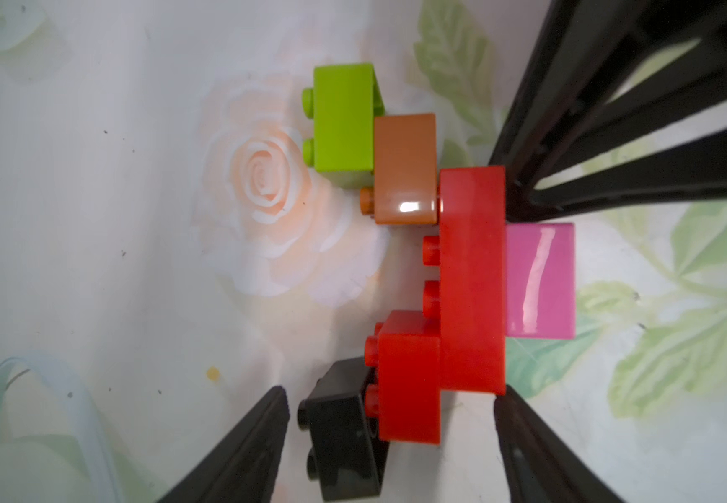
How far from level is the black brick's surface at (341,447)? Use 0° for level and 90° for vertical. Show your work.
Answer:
Normal (right, down, forward): [-0.21, 0.07, -0.97]
Up: [-0.23, 0.04, -0.97]
Result: 2°
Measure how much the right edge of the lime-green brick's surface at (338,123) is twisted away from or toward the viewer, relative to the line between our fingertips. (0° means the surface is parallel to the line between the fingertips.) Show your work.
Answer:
Normal (right, down, forward): [-0.26, 0.03, -0.97]
Line between the fingertips: [0.99, 0.00, -0.11]
Result: 9° toward
